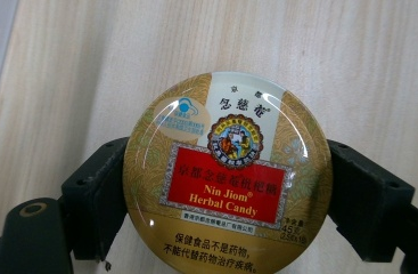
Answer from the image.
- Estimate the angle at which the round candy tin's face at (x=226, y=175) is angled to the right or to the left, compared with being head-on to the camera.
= To the right by 4 deg
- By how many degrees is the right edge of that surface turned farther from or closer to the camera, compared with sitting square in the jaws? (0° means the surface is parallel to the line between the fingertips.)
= Closer to the camera by 2 deg
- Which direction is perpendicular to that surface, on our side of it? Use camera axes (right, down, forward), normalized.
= [0.00, -0.01, -1.00]
